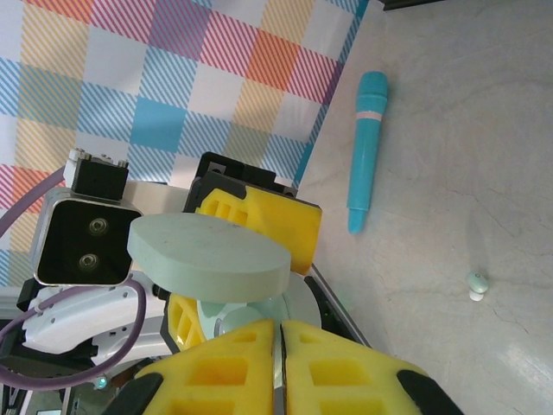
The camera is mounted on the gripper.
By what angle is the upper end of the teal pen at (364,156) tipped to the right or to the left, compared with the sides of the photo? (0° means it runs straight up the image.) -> Right by 7 degrees
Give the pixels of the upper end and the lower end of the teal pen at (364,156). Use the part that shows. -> (374,71) and (355,234)
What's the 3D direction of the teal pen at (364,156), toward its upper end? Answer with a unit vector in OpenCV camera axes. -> [0.12, -0.99, -0.02]
